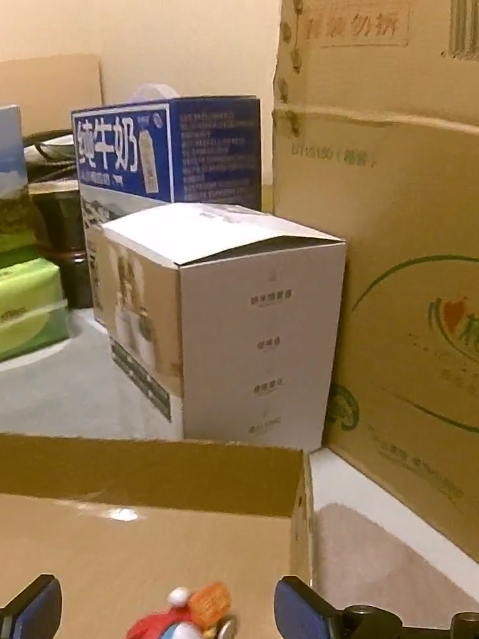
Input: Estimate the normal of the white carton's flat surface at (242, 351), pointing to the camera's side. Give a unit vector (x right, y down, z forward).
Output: x=0.55, y=0.34, z=-0.76
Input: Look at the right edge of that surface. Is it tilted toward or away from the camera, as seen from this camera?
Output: Away
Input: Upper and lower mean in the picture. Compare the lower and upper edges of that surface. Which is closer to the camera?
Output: Upper
